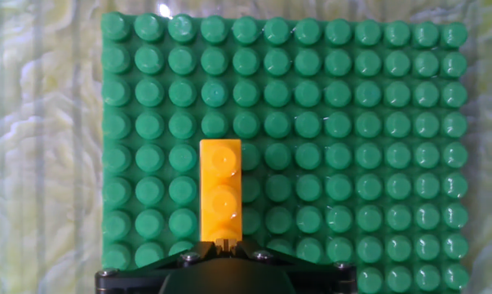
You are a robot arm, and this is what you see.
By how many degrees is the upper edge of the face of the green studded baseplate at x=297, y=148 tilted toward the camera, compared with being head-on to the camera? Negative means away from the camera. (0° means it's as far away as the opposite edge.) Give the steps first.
Normal (right, down, forward): [0.14, 0.01, -0.99]
Result: 1

